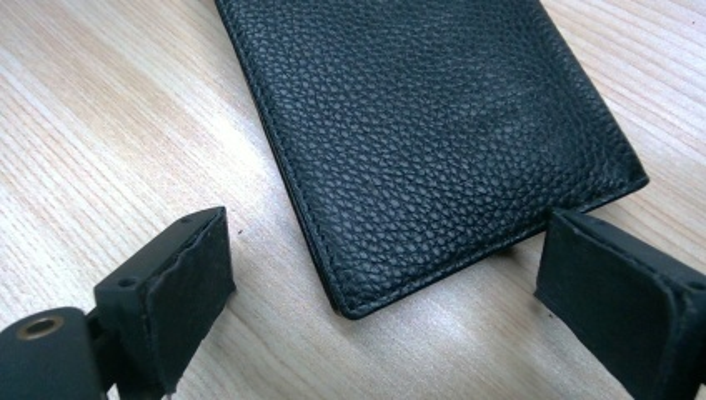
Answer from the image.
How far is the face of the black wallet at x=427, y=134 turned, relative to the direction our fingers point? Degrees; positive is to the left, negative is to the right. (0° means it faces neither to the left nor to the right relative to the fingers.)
1
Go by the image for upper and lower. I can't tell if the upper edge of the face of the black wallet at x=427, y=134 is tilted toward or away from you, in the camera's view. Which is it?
Away
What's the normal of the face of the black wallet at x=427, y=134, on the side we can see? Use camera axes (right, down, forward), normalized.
(-0.01, -0.31, -0.95)
